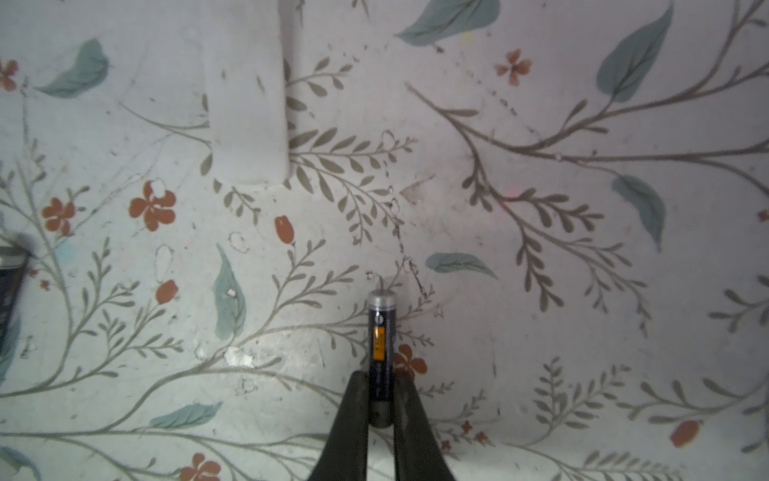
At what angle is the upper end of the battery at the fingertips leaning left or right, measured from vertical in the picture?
0°

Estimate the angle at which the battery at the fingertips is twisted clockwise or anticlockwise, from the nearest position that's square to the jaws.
1° clockwise

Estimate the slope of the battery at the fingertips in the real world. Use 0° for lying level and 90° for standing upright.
4°

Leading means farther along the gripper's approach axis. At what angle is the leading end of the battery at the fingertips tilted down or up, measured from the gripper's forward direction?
63° up

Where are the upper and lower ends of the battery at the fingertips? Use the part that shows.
(381, 289) and (380, 427)

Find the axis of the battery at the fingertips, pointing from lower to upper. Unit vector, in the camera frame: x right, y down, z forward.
[0.01, -1.00, -0.03]

